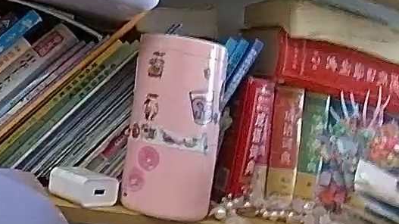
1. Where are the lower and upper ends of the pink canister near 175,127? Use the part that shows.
162,218 and 185,37
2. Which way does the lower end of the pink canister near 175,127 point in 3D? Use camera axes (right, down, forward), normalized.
x=-0.14, y=0.99, z=0.00
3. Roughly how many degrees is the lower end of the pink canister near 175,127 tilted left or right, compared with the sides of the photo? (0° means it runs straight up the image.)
7 degrees left.
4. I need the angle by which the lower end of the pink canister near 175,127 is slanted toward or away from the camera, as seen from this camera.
2 degrees away.
